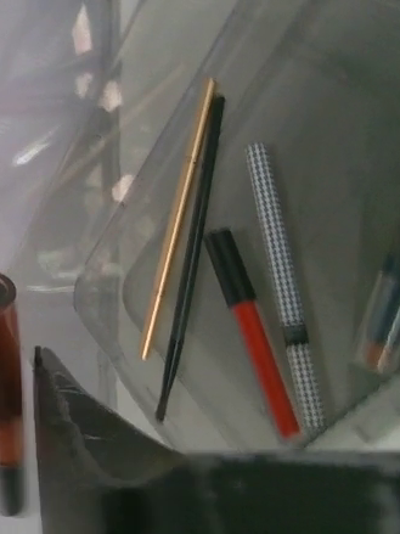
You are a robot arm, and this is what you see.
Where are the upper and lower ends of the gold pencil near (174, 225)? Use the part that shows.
(212, 78) and (140, 358)
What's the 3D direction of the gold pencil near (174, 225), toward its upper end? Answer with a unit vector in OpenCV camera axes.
[0.24, -0.95, -0.17]
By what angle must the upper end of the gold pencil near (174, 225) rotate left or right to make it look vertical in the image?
Turn it 14 degrees left
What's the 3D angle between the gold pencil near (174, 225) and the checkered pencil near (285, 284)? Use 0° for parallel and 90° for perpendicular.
30 degrees
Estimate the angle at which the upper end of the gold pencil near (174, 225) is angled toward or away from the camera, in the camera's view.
7 degrees toward
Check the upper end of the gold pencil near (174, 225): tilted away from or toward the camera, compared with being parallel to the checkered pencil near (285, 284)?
Toward
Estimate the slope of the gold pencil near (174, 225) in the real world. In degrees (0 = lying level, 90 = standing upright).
1 degree
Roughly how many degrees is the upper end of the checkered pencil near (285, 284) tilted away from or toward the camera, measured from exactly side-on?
4 degrees away
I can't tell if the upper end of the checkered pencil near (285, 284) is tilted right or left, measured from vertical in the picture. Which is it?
Left
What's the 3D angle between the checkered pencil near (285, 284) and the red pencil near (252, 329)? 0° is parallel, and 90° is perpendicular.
8 degrees
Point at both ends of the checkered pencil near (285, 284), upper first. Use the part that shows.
(254, 143) and (315, 431)
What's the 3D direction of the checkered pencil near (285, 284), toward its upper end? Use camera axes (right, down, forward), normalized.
[-0.18, -0.97, 0.13]
